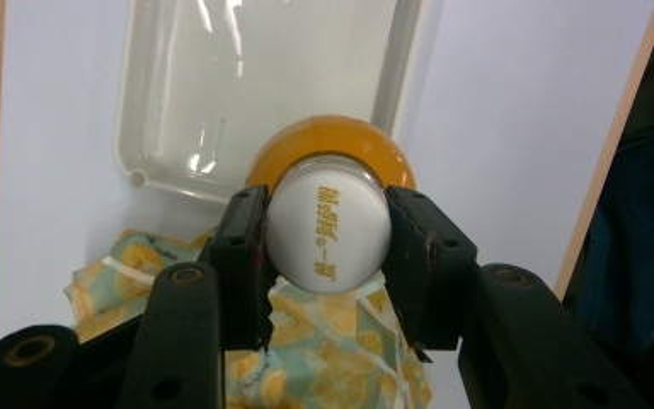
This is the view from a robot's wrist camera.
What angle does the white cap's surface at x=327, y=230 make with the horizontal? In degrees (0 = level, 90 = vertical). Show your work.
Normal (right, down, forward): [0.01, 0.21, -0.98]
Up: [-0.03, 0.18, -0.98]
Result: 2 degrees.
